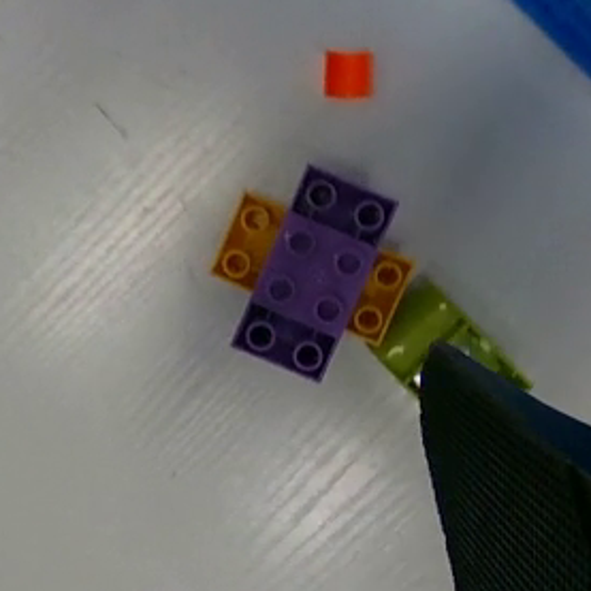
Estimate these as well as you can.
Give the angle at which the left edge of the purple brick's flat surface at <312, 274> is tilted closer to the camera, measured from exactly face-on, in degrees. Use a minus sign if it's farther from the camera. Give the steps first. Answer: Normal (right, down, forward): [0.05, 0.12, -0.99]
Result: 4
